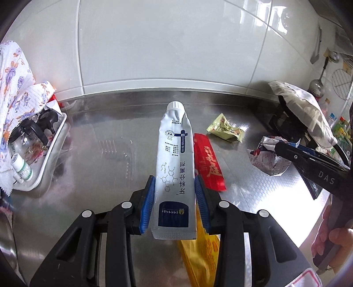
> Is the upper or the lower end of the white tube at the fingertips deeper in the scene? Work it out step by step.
Ends: upper x=176, y=101; lower x=174, y=240
Axis, lower to upper (right, down, forward): (0.01, -0.83, 0.55)
Result: upper
